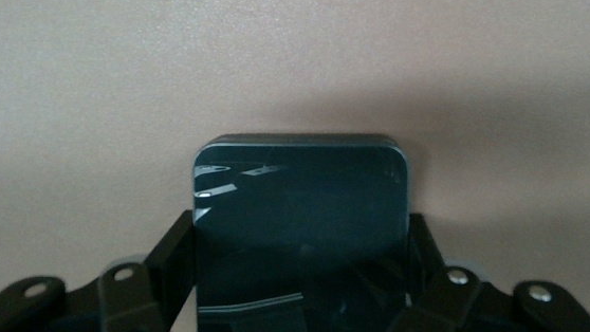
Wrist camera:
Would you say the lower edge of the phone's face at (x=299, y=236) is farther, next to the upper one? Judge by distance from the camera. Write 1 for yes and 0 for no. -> 1
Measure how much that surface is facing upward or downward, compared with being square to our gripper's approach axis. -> upward by 6°
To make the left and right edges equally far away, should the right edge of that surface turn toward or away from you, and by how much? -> turn it away from me by 6°
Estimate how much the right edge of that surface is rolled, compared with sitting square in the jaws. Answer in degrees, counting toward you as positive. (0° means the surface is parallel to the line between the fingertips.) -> 2
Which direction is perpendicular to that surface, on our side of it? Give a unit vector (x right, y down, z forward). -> (-0.11, 0.21, -0.97)
